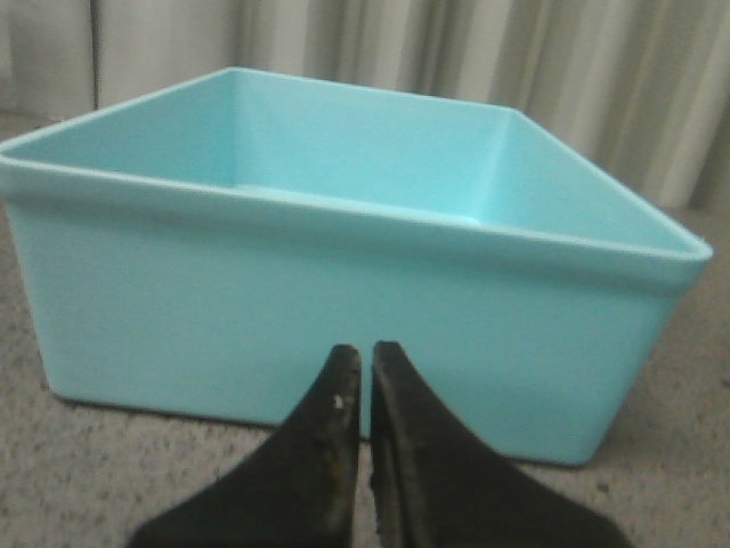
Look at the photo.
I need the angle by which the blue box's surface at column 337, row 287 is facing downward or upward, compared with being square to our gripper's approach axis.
down by 9°

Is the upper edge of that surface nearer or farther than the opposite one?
nearer

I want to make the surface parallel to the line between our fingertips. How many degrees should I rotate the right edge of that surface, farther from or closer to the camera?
turn it farther from the camera by 3°

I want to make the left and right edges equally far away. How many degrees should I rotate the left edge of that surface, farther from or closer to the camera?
turn it closer to the camera by 6°

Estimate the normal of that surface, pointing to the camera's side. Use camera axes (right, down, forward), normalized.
[-0.04, 0.52, -0.85]

